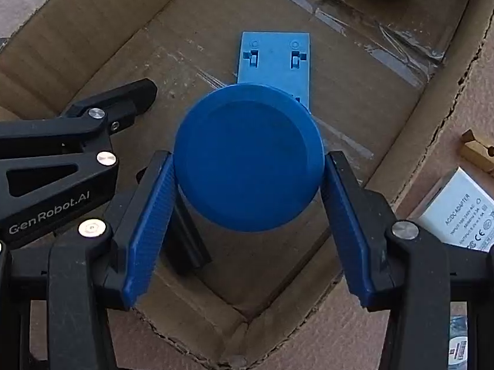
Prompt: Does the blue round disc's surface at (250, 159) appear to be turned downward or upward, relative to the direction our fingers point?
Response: up

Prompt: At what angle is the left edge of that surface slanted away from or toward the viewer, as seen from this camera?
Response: 4° away

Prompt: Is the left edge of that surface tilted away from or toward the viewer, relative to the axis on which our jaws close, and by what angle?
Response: 5° away

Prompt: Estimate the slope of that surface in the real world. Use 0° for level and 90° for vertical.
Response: 22°

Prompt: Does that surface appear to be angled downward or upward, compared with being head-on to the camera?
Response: down

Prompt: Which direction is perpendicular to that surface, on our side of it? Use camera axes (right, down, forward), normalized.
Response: [-0.08, 0.25, -0.97]

